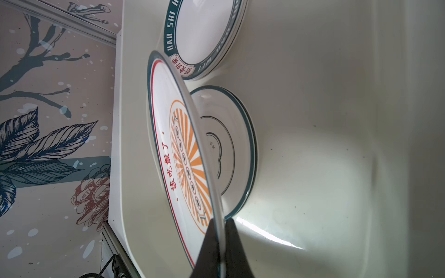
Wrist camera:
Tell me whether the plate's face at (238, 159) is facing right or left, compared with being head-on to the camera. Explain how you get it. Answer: Normal (right, down, forward): (-0.83, -0.01, -0.55)
Result: left
